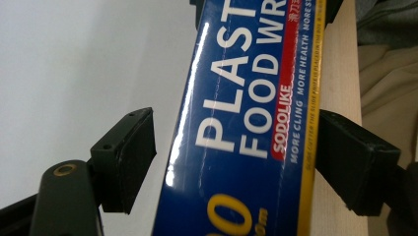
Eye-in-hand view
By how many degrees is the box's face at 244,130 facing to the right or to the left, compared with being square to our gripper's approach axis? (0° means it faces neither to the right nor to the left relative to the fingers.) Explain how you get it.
Normal (right, down, forward): (-0.06, -0.21, -0.98)
Fingers: (0.00, -0.30, 0.95)
Result: to the left by 4 degrees
